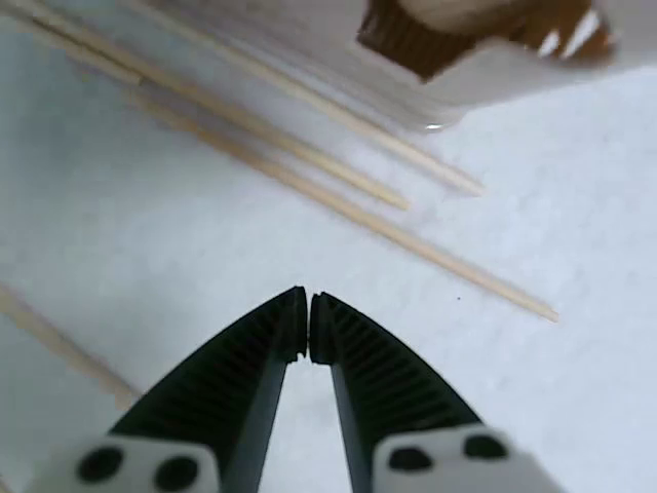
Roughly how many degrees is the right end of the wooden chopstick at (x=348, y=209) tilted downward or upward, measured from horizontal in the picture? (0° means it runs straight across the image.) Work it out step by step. Ends: right (x=558, y=319); left (x=134, y=97)
Result: Down by 28°
